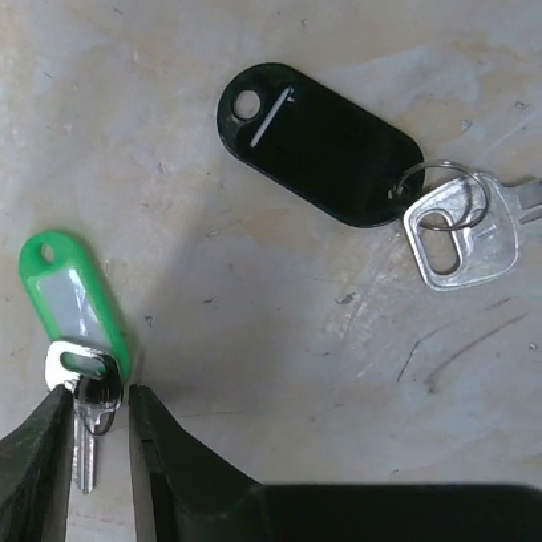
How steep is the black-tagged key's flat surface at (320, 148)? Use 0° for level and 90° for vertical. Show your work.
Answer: Normal (right, down, forward): (-0.04, 0.18, -0.98)
Up: (-0.01, 0.22, -0.98)
Result: 3°
